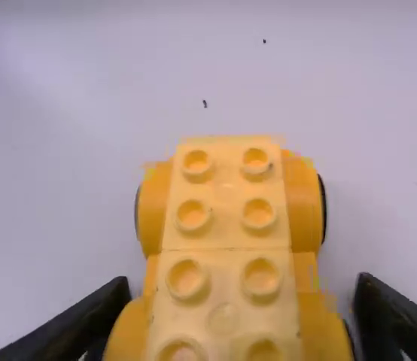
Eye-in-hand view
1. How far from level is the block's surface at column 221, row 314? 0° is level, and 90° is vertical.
1 degree
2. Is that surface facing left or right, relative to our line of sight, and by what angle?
6 degrees left
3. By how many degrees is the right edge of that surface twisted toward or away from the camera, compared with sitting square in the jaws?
2 degrees toward the camera
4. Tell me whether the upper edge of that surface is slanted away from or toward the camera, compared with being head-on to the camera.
away from the camera
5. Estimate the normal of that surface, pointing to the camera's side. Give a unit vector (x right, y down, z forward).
[-0.14, -0.58, -0.80]
